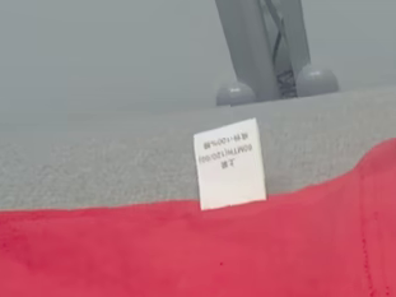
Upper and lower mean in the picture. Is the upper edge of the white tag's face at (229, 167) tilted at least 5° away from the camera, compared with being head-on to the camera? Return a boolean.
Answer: True
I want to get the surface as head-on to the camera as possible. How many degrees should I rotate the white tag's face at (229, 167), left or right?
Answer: Turn it right by 19°
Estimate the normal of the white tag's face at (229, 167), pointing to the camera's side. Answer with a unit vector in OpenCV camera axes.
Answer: (-0.34, -0.40, -0.85)
